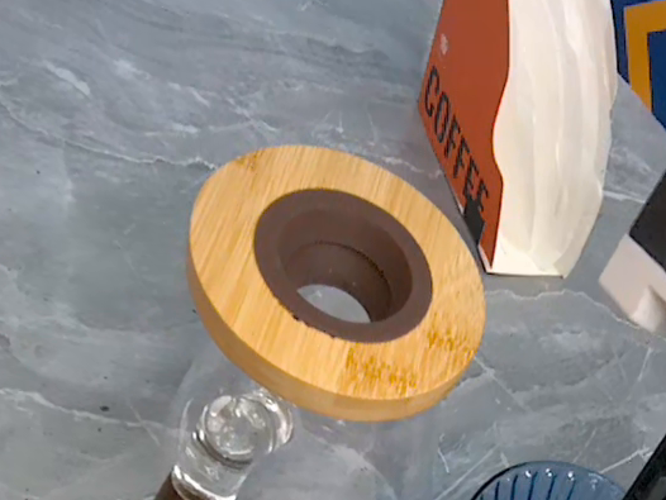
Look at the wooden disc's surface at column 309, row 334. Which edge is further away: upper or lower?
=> Upper
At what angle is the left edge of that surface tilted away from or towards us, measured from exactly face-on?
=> Towards by 17 degrees
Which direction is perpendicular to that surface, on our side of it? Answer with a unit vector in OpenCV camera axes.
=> [0.25, -0.69, -0.68]
